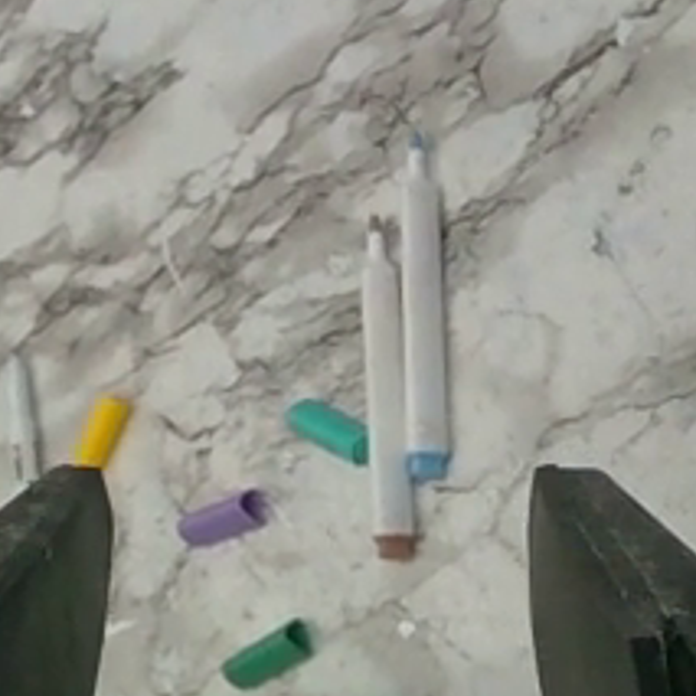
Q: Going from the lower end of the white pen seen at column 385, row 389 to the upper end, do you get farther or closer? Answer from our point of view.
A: farther
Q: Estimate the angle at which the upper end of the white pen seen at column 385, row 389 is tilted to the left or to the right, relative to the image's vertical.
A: 3 deg left
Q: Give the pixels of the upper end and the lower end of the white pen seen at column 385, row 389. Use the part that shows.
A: column 376, row 220 and column 393, row 560
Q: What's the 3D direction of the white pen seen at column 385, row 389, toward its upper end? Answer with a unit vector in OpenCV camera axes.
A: (-0.04, -0.96, 0.26)
